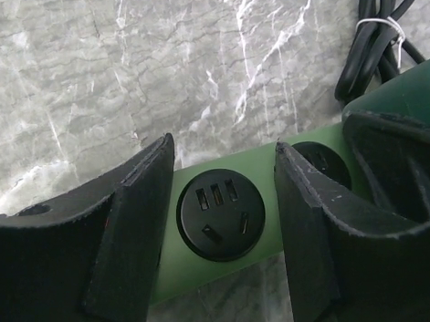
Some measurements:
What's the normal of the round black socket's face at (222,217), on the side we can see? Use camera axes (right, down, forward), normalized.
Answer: x=0.16, y=-0.40, z=-0.90
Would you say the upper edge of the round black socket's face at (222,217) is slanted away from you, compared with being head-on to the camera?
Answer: Yes.
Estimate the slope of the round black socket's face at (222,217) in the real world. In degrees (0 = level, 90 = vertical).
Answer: 8 degrees.
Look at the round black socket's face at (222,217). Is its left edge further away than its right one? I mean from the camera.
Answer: No.
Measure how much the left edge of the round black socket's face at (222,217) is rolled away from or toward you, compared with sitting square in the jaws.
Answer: Toward me by 13 degrees.
